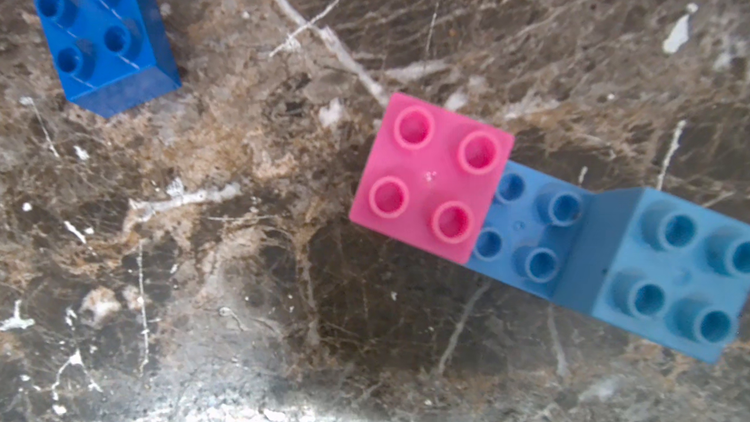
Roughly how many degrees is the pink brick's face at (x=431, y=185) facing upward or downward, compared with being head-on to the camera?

9° up

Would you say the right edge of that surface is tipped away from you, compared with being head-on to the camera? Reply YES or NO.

YES

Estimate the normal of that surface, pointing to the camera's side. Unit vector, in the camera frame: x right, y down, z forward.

(0.08, -0.09, -0.99)

